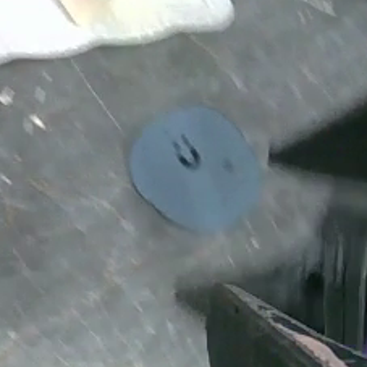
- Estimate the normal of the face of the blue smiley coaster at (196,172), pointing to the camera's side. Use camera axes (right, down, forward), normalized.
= (0.45, -0.24, -0.86)
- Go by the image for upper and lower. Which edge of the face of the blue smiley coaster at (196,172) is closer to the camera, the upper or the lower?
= the lower edge
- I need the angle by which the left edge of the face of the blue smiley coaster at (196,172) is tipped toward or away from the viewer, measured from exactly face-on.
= toward the viewer by 29°
